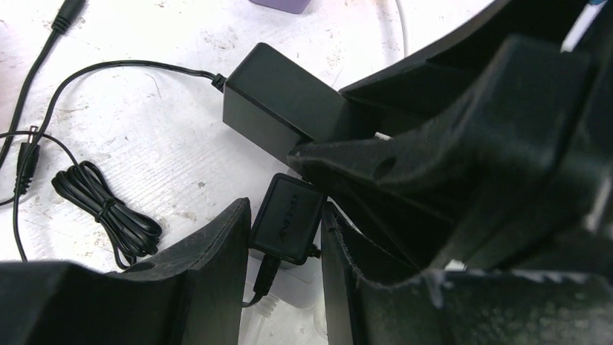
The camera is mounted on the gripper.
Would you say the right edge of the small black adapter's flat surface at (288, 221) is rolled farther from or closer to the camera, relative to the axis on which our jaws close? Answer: Farther
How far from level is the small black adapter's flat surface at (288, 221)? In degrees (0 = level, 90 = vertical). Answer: 14°
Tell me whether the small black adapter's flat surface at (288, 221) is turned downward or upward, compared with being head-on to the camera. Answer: Up
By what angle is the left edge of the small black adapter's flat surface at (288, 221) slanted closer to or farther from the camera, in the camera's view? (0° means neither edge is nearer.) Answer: Closer by 7°
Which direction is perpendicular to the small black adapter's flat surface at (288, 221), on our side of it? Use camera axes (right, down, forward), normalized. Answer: (0.18, -0.30, -0.94)
